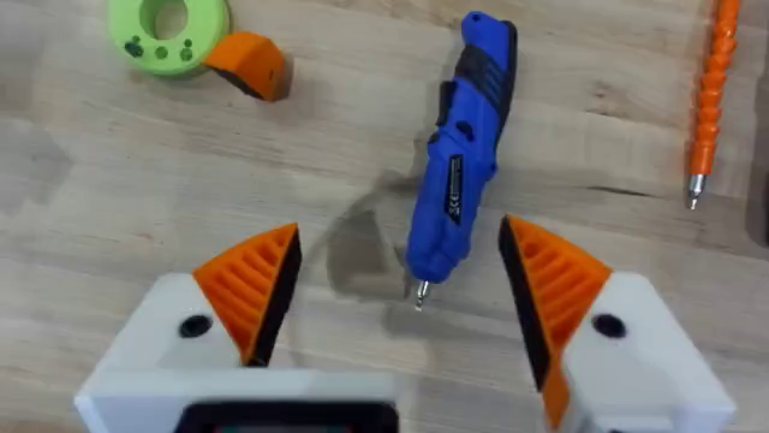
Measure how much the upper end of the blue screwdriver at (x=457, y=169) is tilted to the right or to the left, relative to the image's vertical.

16 degrees to the right

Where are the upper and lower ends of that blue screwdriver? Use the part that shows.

(x=500, y=16) and (x=418, y=309)

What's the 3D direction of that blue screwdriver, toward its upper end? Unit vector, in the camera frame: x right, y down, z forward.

(0.27, -0.96, 0.00)

